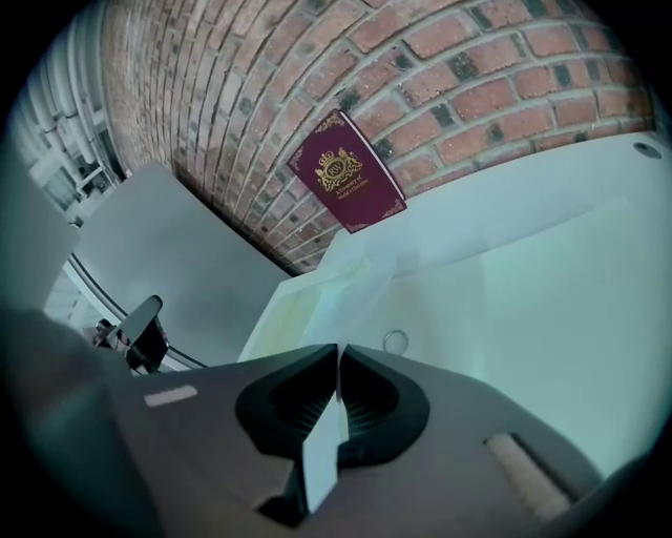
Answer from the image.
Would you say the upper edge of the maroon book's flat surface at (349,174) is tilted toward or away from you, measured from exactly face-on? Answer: Toward.
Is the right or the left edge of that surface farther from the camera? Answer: Left.
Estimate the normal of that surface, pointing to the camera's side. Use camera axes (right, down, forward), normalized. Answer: [-0.34, 0.77, -0.54]
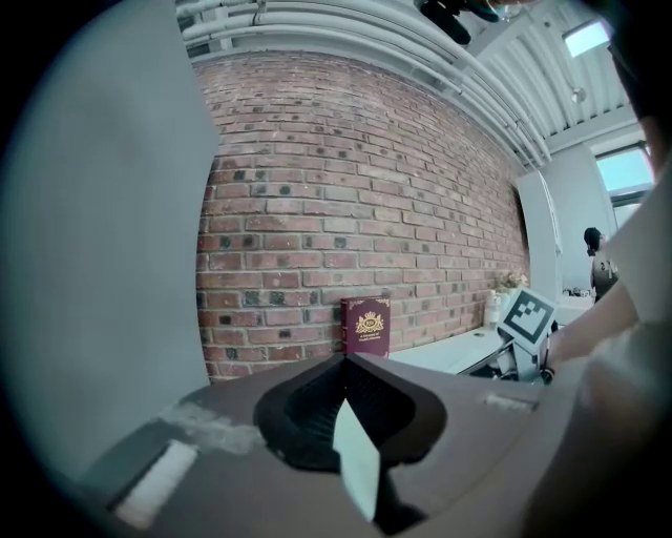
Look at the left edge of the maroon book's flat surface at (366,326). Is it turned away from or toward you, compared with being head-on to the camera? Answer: Toward.
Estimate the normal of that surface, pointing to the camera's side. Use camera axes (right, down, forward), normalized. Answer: [0.25, -0.07, -0.96]
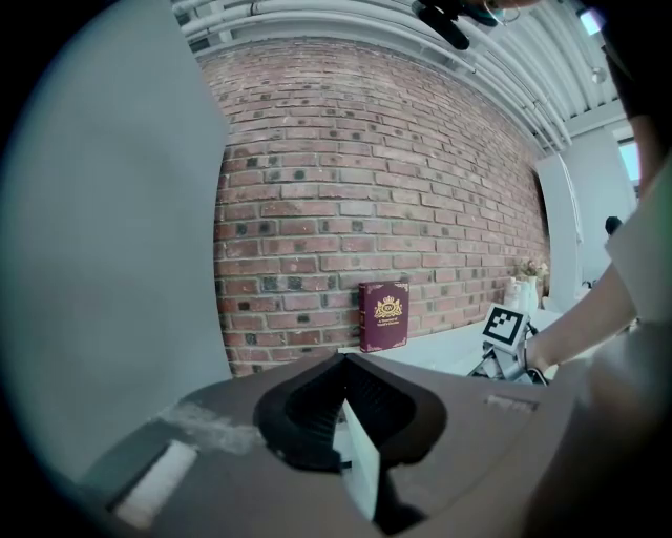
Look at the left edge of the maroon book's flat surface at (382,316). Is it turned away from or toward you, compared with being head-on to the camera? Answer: Toward.
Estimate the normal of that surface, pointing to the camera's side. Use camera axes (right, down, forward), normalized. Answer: [0.16, 0.00, -0.99]
